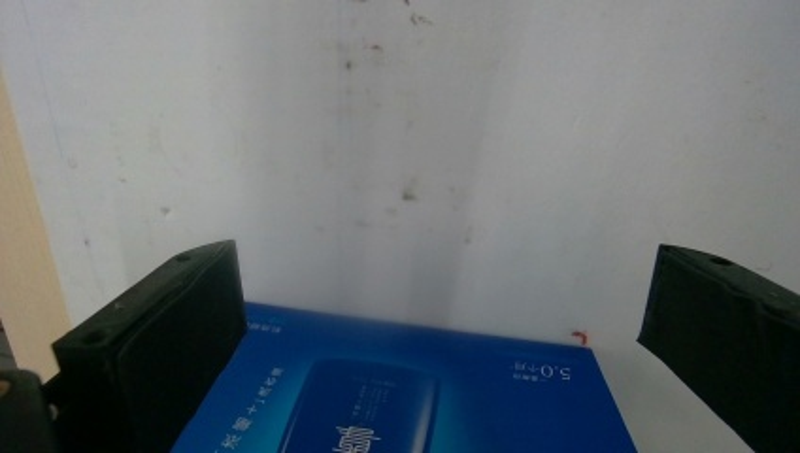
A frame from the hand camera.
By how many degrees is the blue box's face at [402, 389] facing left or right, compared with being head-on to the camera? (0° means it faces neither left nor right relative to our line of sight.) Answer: Right by 6 degrees.
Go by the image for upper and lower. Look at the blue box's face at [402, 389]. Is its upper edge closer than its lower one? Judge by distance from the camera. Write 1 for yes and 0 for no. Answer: 0
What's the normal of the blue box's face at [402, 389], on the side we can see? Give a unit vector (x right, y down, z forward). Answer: [0.07, -0.94, -0.34]
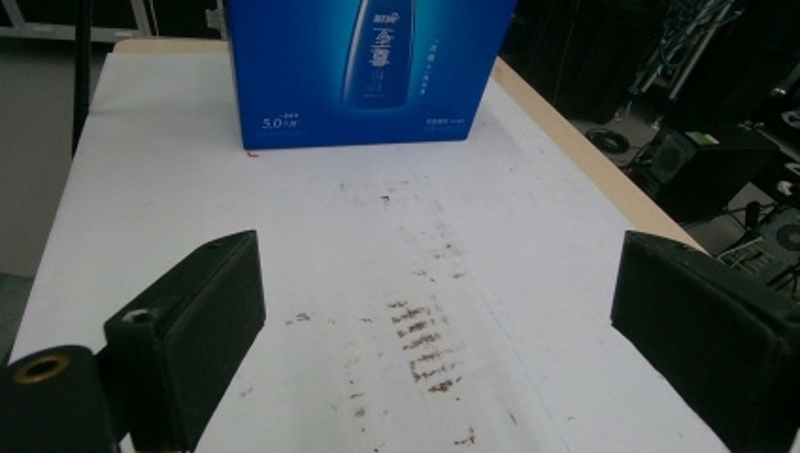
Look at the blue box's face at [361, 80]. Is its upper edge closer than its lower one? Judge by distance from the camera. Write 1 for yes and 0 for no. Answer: 1
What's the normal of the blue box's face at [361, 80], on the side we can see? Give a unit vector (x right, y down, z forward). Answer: [0.31, 0.72, -0.63]
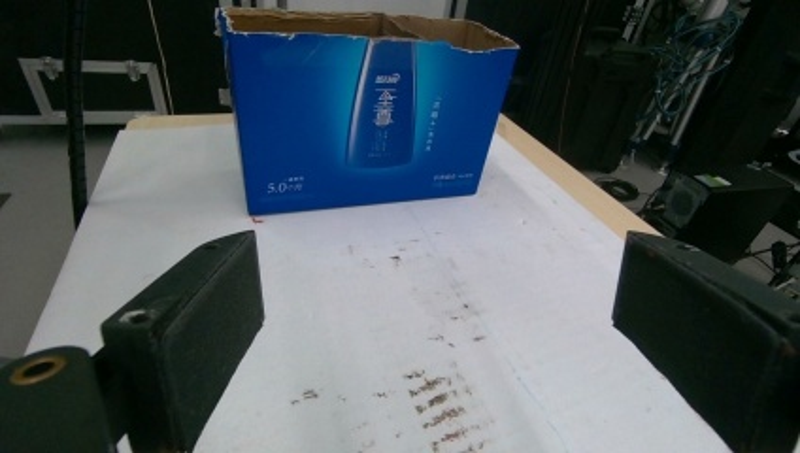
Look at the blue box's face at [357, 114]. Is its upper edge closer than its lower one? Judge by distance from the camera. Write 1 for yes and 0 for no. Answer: 1
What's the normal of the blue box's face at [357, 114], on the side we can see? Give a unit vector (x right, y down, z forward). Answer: [0.32, 0.60, -0.74]
